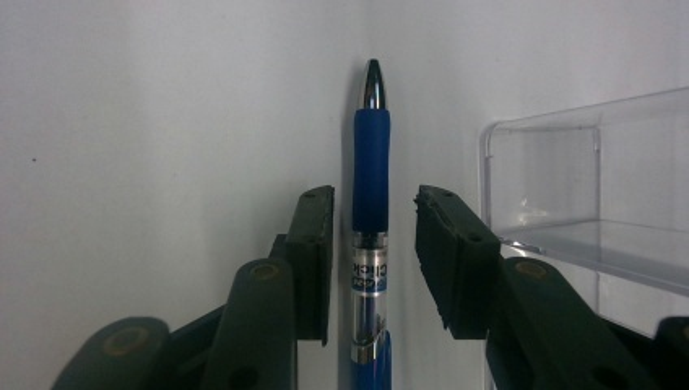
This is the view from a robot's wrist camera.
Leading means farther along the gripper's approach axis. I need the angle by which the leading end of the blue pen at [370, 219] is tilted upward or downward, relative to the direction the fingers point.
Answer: Up by 75 degrees
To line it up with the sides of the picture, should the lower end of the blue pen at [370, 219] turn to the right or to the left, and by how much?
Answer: Turn it right by 1 degree
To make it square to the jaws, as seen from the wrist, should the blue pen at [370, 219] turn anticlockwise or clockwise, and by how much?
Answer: 0 degrees
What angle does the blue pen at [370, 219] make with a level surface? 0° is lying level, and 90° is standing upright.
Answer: 0 degrees
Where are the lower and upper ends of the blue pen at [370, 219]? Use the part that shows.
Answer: [367, 389] and [373, 59]
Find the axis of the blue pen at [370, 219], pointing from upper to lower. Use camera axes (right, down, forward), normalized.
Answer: [-0.01, 1.00, 0.05]
